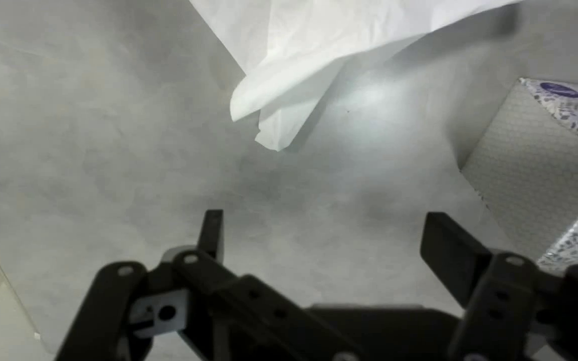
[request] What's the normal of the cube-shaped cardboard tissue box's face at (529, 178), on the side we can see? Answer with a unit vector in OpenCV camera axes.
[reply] (-0.98, -0.08, -0.16)
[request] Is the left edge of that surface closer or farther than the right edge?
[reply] farther
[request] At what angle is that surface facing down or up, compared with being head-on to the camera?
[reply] up by 7 degrees
